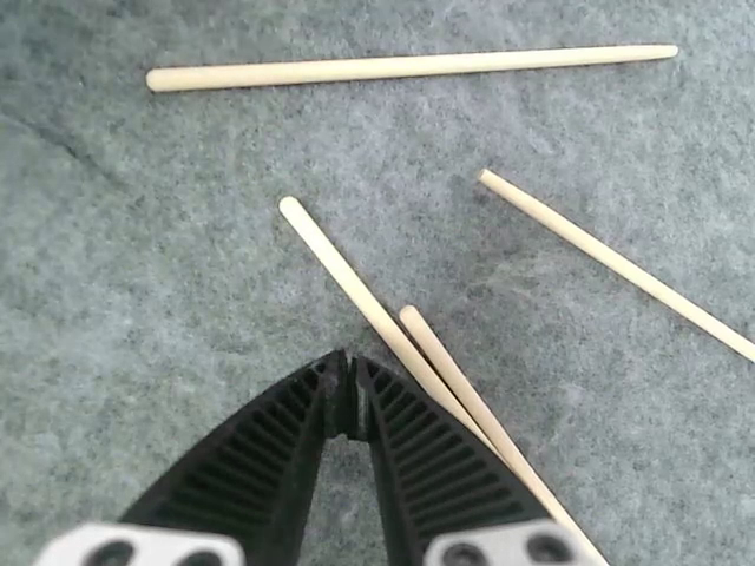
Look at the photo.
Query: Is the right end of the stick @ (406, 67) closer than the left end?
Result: No
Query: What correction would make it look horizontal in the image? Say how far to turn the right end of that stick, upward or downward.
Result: Turn it 3° down
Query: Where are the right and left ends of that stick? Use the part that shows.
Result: (677, 52) and (146, 81)
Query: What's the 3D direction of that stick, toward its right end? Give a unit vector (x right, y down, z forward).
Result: x=0.91, y=-0.20, z=0.35
